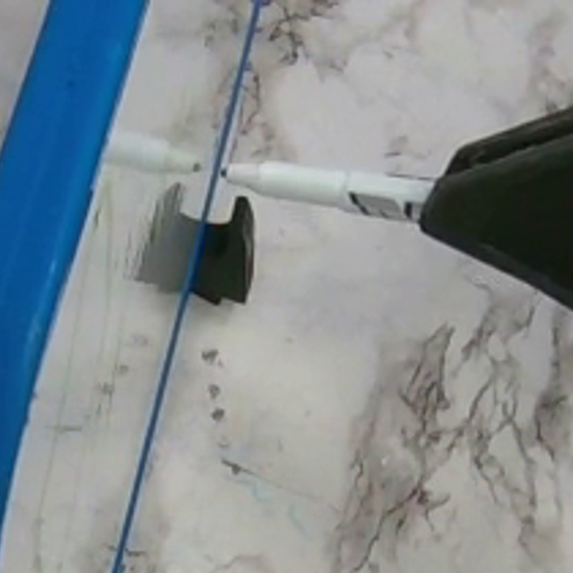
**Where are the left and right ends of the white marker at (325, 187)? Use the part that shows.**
(224, 173) and (429, 202)

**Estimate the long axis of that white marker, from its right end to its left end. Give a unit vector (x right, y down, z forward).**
(-0.96, -0.19, 0.21)

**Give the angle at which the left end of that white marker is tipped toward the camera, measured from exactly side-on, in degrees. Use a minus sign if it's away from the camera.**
-11

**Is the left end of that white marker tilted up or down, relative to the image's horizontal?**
up

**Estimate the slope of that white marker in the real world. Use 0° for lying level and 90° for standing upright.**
36 degrees

